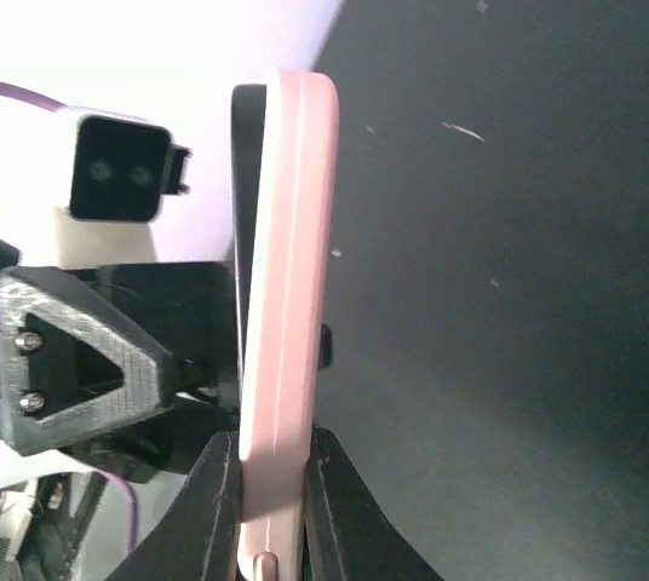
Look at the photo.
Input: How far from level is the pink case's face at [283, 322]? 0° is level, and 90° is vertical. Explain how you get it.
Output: Normal (right, down, forward): (0.17, 0.02, -0.99)
Up: (-0.79, -0.33, -0.52)
Result: 68°
